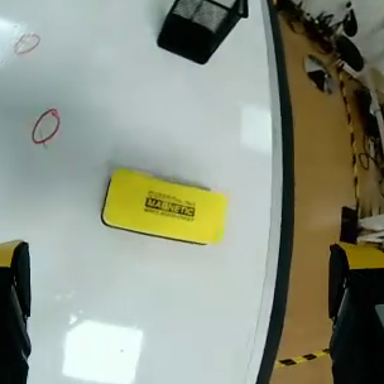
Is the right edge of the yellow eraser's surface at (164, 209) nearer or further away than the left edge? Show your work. Normal (right, down, forward): (0.39, -0.17, -0.91)
Result: Further away.
